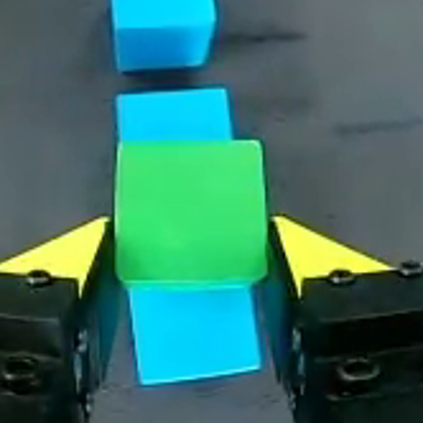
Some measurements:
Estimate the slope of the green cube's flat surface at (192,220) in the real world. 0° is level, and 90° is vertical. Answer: 3°.
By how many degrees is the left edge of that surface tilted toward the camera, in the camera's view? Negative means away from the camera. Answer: 2
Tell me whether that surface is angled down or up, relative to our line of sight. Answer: Up.
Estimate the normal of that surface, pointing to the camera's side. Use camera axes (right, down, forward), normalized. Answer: x=0.06, y=-0.16, z=-0.98
